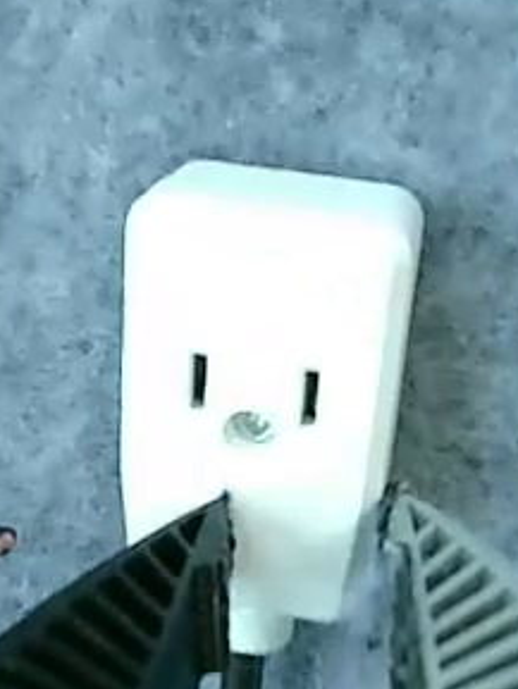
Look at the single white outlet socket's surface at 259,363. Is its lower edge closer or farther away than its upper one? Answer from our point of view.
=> Farther away.
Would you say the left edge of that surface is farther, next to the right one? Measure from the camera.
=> Yep.
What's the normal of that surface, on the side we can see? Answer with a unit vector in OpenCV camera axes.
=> x=-0.21, y=0.37, z=-0.91
